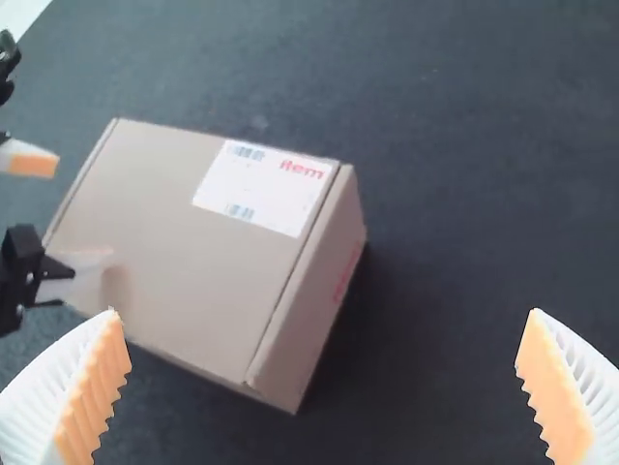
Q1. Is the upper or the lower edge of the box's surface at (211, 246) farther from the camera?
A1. Upper

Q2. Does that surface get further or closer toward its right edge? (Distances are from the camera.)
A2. Closer

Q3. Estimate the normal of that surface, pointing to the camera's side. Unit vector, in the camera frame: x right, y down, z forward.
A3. (-0.20, -0.47, -0.86)

